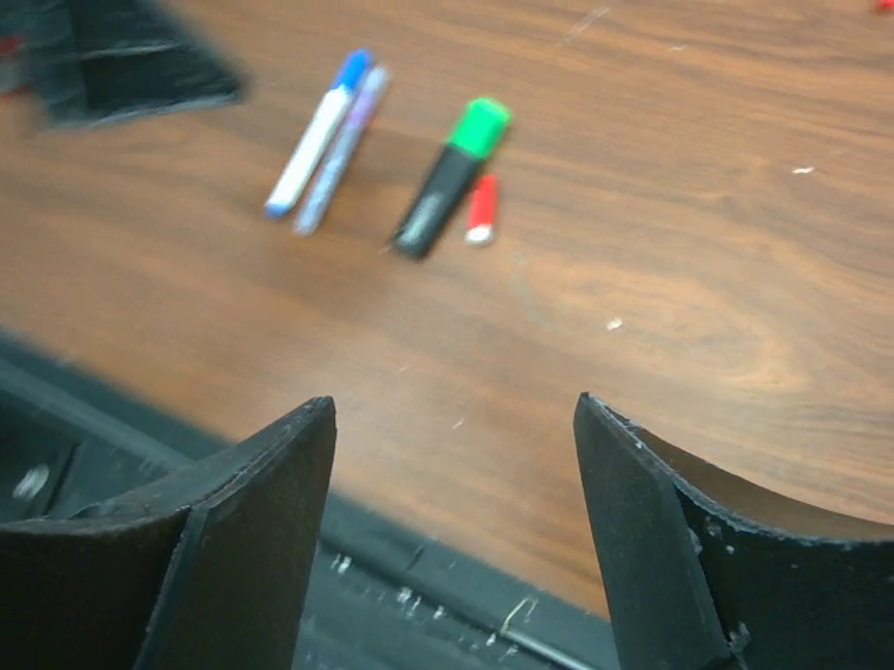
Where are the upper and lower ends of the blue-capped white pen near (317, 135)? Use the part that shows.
(365, 49) and (272, 217)

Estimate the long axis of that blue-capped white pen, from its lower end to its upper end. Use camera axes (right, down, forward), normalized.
(0.48, -0.88, 0.00)

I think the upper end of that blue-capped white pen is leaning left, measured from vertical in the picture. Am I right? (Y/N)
N

